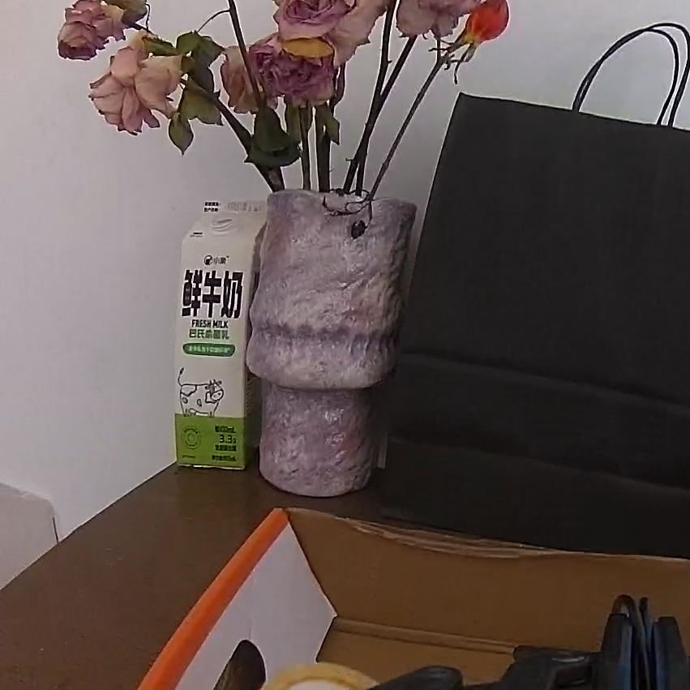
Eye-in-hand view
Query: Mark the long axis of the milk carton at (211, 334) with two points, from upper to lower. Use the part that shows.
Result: (224, 197) and (214, 472)
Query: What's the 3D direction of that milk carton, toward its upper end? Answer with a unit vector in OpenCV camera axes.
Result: [0.05, -0.99, -0.15]
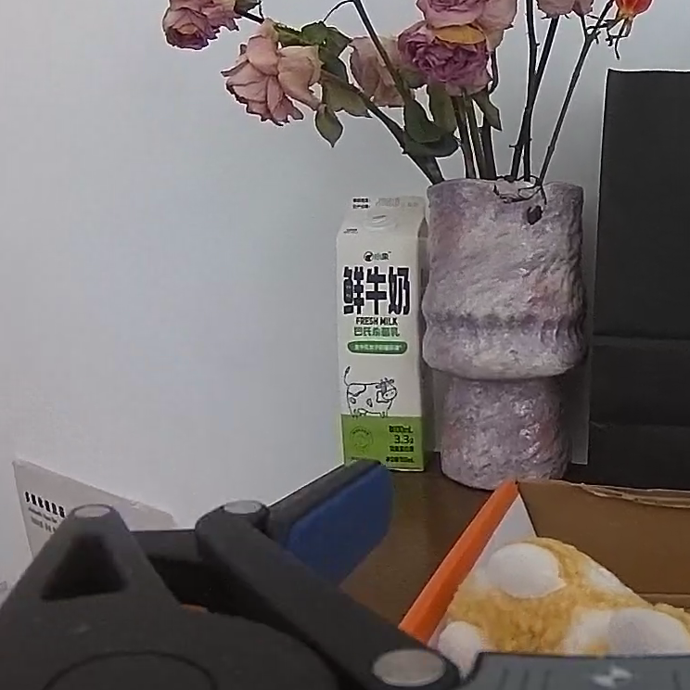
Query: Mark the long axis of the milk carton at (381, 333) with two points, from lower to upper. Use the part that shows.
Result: (385, 470) and (384, 197)
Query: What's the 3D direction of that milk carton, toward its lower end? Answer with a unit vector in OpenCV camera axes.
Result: [0.01, 0.99, 0.12]
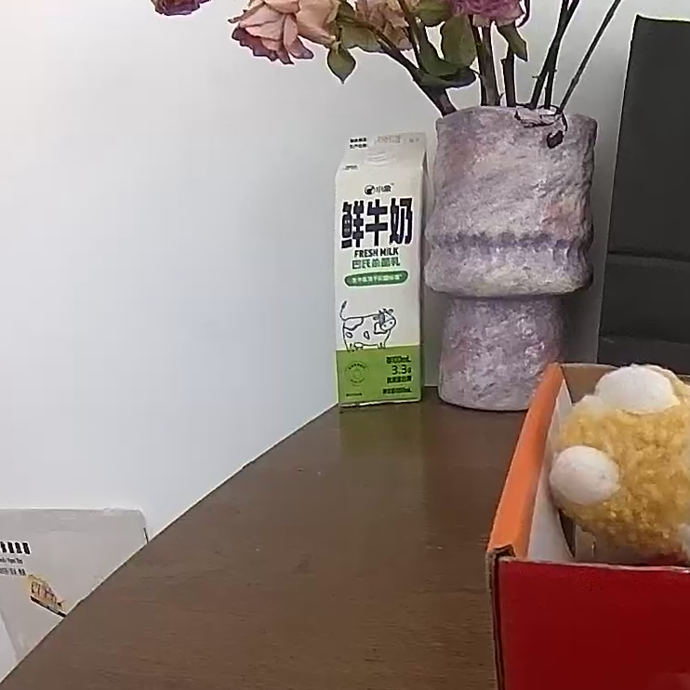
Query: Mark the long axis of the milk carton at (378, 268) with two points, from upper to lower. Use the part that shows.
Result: (379, 135) and (384, 403)
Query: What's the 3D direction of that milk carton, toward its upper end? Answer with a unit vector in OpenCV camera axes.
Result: [-0.10, -0.99, -0.12]
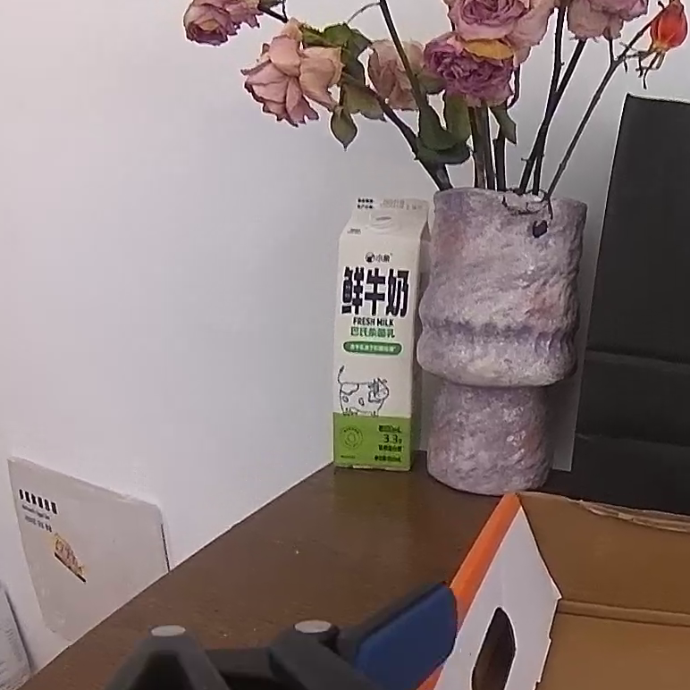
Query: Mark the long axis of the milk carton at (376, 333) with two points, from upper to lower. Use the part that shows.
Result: (386, 197) and (374, 469)
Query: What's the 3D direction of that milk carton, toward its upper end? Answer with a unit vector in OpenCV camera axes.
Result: [0.02, -0.99, -0.14]
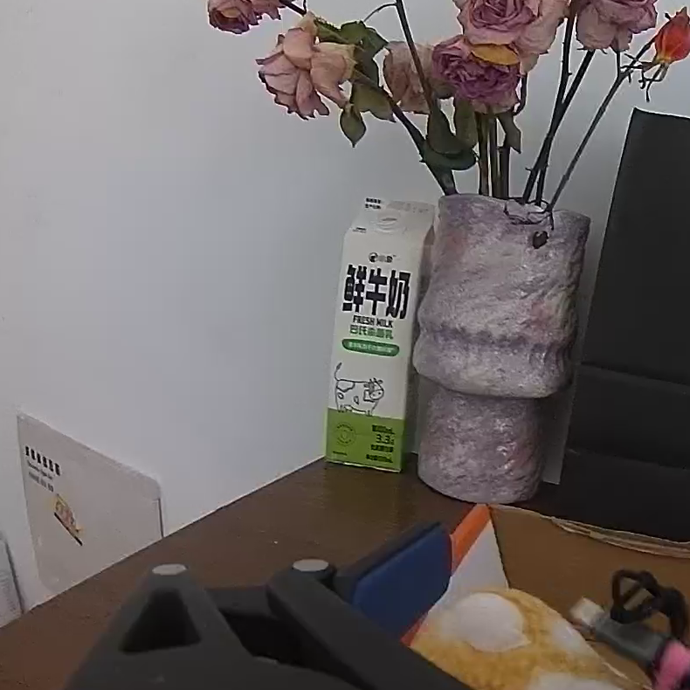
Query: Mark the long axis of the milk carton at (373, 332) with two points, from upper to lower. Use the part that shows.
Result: (389, 197) and (366, 467)
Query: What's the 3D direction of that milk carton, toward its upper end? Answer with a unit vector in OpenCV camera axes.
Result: [0.07, -0.99, -0.14]
